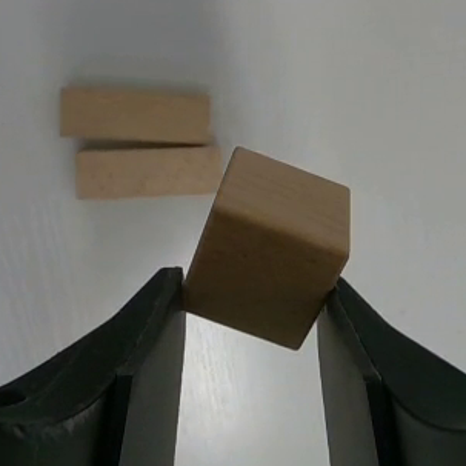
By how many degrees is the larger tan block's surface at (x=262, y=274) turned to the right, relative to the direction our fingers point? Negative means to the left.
-7
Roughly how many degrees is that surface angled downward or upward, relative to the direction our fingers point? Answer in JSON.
{"direction": "up", "degrees": 21}
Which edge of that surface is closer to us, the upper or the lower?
The upper edge
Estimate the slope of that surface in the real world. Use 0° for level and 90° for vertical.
26 degrees
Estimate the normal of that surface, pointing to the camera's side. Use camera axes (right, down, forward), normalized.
[-0.14, 0.51, -0.85]
